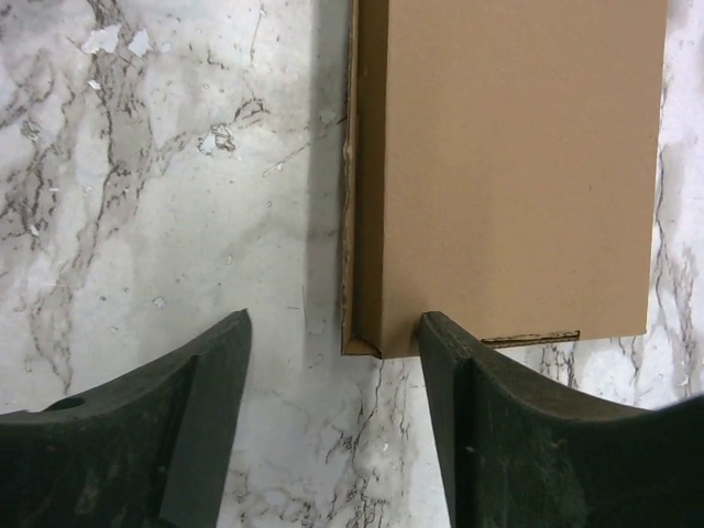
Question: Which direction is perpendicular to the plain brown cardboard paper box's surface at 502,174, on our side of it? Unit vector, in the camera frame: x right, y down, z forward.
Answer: x=0.31, y=0.05, z=-0.95

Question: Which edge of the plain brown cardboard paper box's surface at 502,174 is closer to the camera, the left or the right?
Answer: the left edge

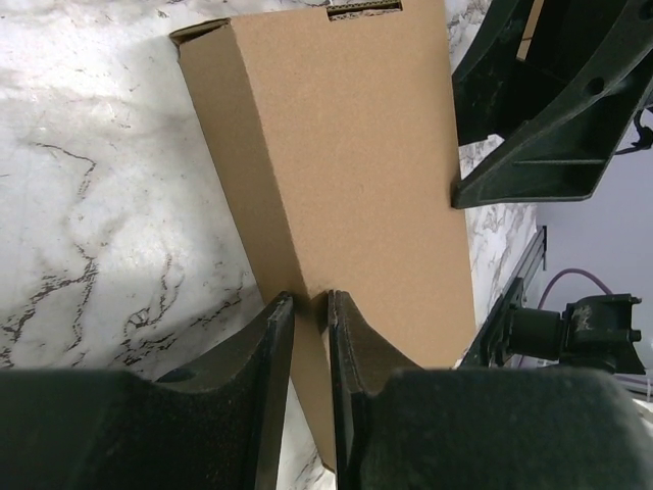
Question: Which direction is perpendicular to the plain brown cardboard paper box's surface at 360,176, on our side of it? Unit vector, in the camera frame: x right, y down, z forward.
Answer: x=0.74, y=0.08, z=-0.67

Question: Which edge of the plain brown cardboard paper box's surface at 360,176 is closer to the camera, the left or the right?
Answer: the left edge

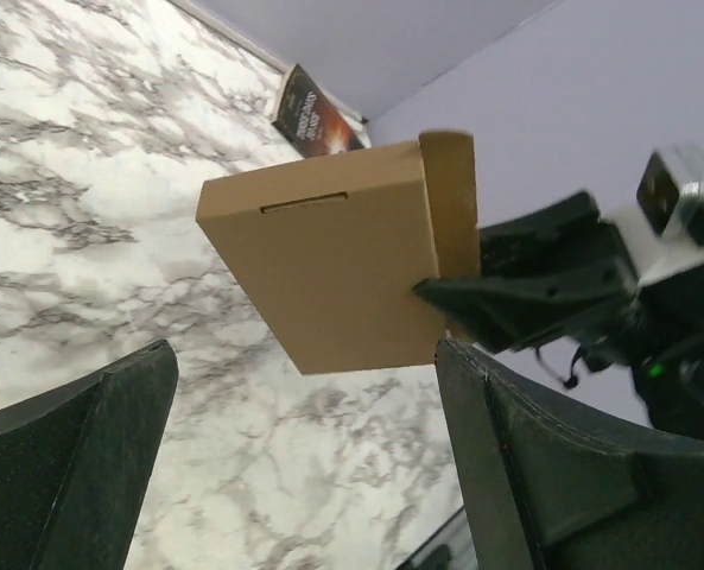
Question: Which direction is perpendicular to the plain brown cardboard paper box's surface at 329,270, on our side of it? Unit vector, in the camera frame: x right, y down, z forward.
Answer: x=-0.02, y=0.79, z=-0.62

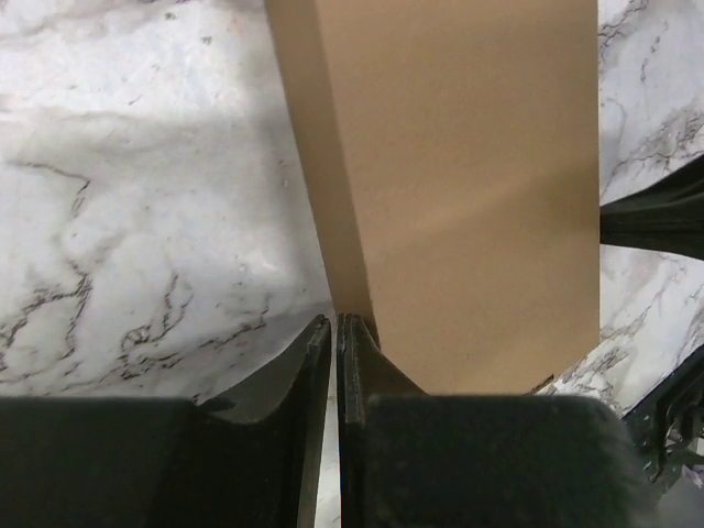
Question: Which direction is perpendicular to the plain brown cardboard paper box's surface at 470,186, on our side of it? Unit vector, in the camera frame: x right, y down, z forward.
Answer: x=0.52, y=0.17, z=-0.84

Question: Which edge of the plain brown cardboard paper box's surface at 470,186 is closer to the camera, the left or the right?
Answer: the left edge

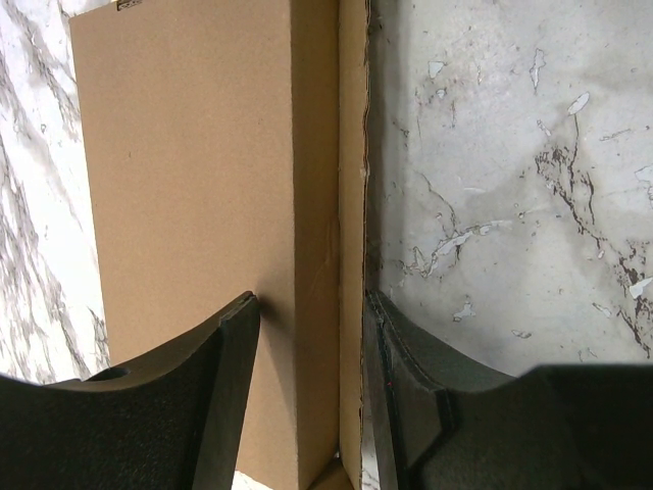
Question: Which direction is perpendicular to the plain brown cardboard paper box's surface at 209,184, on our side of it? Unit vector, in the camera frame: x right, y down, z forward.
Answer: x=-0.54, y=0.17, z=-0.83

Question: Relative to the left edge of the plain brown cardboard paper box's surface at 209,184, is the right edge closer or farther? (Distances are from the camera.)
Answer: closer

